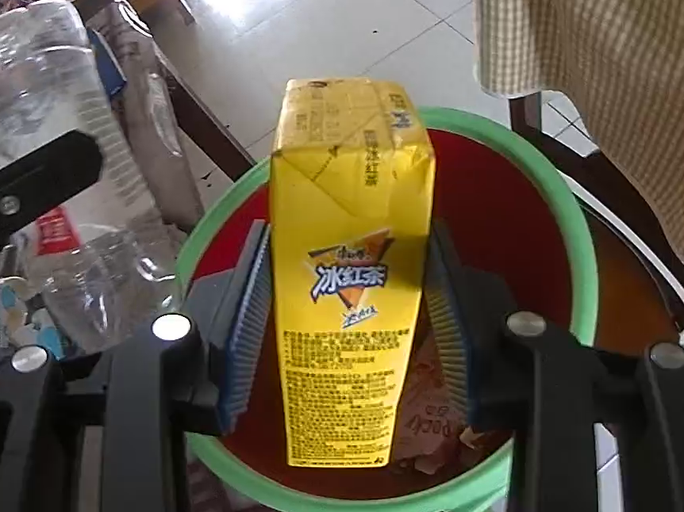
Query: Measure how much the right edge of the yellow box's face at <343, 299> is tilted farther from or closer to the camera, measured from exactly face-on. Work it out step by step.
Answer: Normal (right, down, forward): [0.01, 0.56, -0.83]
Result: farther from the camera by 1°
